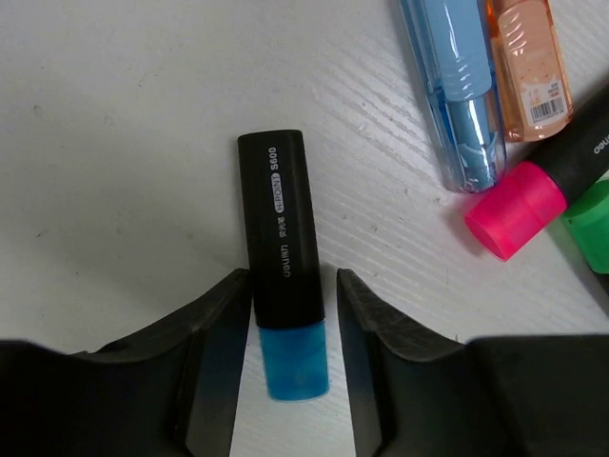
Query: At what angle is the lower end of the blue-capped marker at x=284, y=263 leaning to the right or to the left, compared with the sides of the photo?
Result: 6° to the right
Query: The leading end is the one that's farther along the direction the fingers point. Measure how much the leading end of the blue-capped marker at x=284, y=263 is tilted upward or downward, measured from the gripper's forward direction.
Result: 49° upward
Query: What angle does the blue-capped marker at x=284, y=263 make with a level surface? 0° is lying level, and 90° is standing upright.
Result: 2°
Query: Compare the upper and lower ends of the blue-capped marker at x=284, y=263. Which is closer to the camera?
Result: the upper end
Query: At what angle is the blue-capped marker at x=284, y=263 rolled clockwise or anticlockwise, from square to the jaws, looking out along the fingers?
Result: 6° anticlockwise
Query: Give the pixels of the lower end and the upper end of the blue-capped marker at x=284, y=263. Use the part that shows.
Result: x=298, y=400 and x=271, y=131
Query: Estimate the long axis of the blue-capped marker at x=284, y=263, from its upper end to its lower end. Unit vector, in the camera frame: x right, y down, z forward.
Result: (0.09, 0.98, 0.15)
